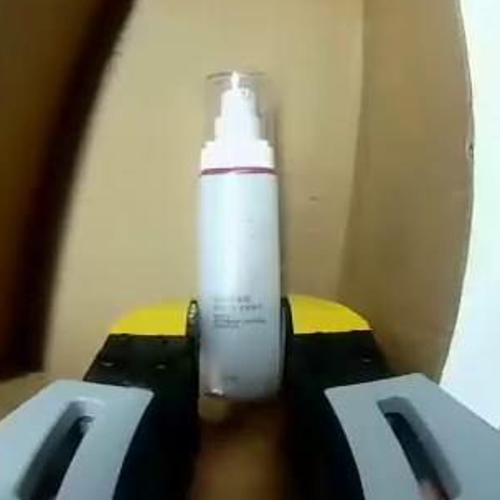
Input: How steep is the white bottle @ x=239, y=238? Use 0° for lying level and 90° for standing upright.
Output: 10 deg
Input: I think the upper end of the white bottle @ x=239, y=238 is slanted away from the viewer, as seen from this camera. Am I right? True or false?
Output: True
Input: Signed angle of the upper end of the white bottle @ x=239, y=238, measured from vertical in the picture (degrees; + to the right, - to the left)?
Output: -1
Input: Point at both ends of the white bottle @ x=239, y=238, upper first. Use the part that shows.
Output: x=235, y=73 and x=242, y=400
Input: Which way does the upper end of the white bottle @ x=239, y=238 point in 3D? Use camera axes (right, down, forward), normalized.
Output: x=-0.03, y=-0.99, z=0.11
